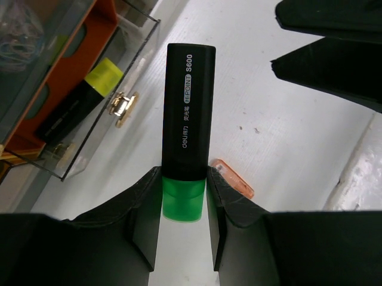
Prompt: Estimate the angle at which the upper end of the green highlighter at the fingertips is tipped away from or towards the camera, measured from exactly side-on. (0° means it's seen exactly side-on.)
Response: Towards the camera by 20°.

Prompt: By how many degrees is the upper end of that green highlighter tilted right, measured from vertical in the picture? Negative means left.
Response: 3

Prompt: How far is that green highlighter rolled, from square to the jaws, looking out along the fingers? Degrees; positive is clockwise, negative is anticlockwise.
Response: 4

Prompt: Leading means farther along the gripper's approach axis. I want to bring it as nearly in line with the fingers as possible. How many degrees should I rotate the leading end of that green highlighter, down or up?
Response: Turn it down by 59°.

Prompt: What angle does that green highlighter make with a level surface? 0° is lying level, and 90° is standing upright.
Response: 19°.

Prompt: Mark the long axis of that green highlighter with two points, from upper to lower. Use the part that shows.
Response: [190, 44] and [182, 221]

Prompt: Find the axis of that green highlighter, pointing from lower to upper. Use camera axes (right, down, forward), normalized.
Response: [0.05, -0.94, -0.33]

